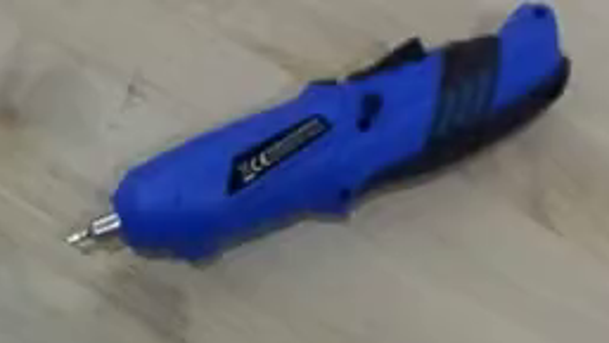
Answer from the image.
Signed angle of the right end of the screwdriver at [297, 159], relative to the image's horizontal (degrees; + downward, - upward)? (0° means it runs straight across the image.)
-21

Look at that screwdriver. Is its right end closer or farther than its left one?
Farther

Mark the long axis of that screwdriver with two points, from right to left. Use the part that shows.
[565, 54] and [70, 247]

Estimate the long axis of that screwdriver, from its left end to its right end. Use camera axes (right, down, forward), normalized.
[0.91, -0.33, 0.25]

